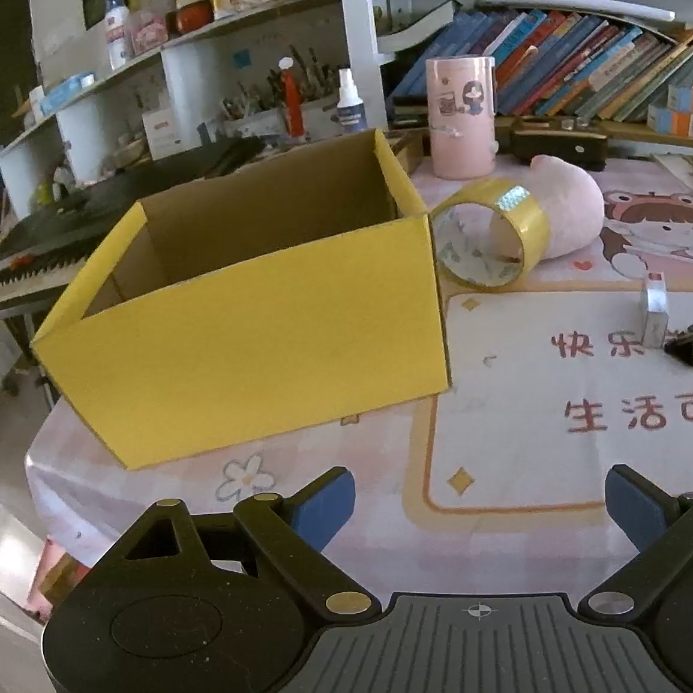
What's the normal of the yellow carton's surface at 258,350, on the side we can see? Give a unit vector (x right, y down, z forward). x=0.09, y=0.63, z=-0.77
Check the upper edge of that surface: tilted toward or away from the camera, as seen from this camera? toward the camera
